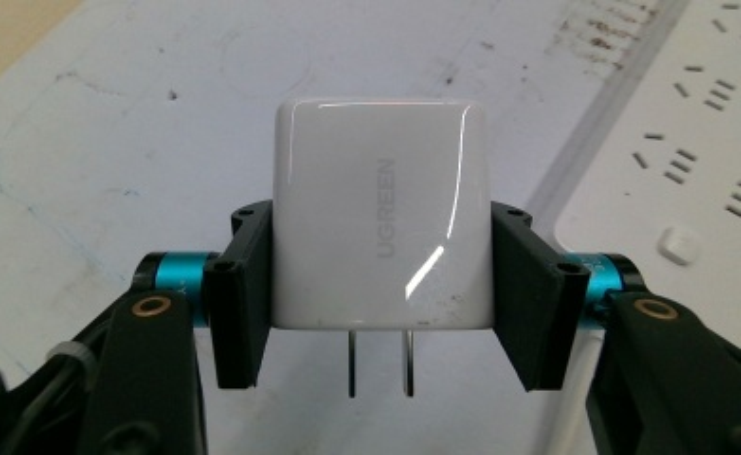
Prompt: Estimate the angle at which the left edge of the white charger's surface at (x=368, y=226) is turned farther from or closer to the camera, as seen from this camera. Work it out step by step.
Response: Normal (right, down, forward): x=0.05, y=-0.08, z=-1.00
Result: Closer by 2 degrees

